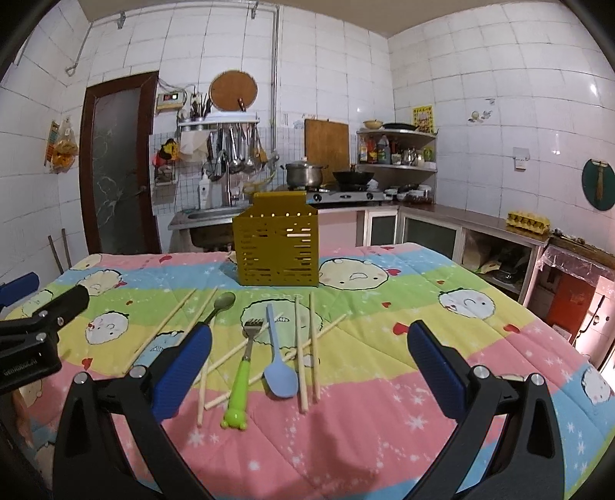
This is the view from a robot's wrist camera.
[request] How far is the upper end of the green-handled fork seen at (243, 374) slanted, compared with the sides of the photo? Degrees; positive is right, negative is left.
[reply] 11
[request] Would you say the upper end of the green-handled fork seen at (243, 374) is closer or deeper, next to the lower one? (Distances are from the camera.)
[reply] deeper
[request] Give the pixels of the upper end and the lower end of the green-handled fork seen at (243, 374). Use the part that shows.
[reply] (255, 317) and (233, 430)
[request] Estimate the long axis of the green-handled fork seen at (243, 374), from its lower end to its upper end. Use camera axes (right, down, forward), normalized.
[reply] x=-0.07, y=-0.27, z=0.96
